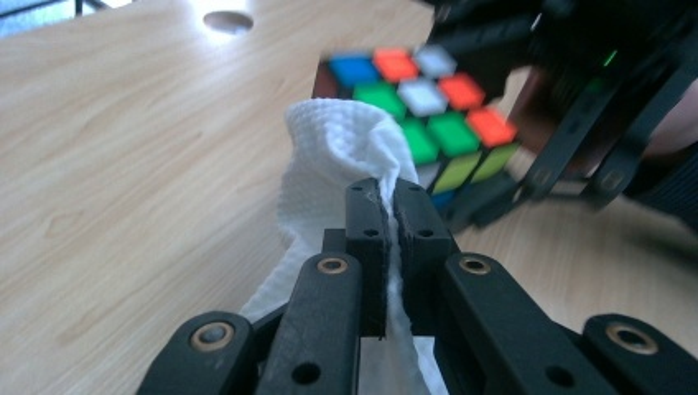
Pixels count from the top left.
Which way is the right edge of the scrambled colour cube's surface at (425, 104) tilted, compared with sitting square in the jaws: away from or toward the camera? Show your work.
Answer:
Normal (right, down, forward): [0.21, -0.56, -0.80]
Line between the fingertips: [1.00, 0.01, 0.00]
Result: away from the camera
